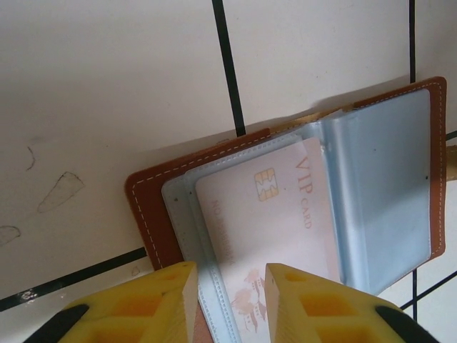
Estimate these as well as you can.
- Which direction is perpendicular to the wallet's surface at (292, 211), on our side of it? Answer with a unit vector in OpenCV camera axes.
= x=0.38, y=0.16, z=-0.91
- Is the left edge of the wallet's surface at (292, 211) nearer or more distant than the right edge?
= nearer
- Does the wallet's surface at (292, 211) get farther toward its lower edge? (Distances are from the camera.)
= yes
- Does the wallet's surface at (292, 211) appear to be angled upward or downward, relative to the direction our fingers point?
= up
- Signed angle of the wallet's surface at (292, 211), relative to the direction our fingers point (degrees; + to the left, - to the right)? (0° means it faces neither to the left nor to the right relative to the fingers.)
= -23
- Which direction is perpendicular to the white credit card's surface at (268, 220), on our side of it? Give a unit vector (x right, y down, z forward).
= x=0.39, y=0.18, z=-0.90
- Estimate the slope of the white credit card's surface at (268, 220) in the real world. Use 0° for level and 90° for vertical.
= 1 deg
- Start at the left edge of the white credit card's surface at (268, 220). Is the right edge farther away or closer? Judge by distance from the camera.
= farther away
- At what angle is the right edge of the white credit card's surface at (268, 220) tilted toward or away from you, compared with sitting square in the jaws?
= 23 deg away
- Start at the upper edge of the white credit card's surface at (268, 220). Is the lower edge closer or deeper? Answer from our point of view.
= deeper
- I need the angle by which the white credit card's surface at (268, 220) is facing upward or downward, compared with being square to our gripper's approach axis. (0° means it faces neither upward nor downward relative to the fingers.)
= 15 deg up
